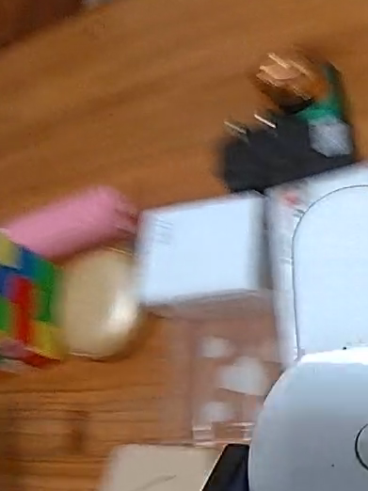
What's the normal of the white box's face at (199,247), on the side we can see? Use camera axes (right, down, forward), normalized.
x=-0.50, y=-0.39, z=-0.77
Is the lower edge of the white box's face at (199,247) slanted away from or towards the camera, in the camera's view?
Towards.
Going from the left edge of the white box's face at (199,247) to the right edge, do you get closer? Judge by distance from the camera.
Yes.
